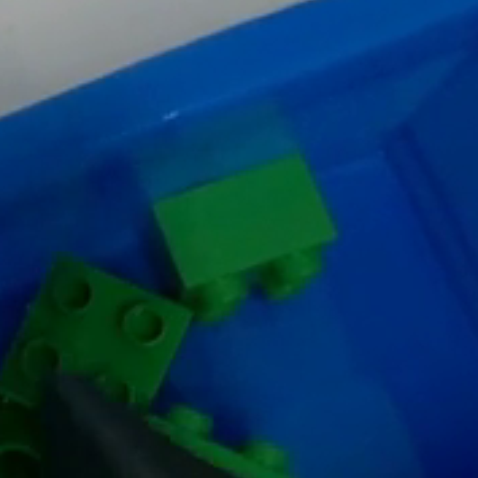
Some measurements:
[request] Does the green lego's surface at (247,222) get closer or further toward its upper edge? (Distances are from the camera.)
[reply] further
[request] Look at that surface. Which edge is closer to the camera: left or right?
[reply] left
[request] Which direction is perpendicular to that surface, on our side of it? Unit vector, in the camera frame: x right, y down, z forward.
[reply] [0.16, -0.26, -0.95]
